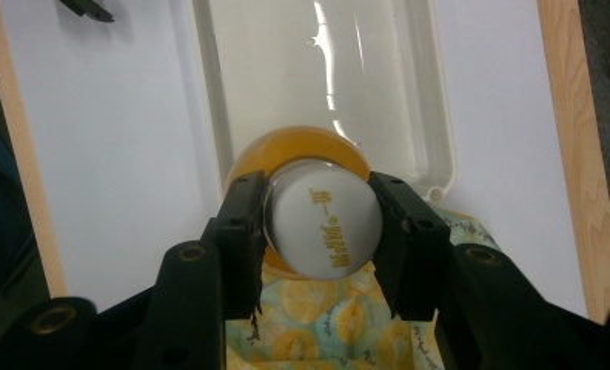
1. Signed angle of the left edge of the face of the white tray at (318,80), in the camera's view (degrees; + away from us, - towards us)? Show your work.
Normal (right, down, forward): [0.20, 0.03, -0.98]
Result: -14
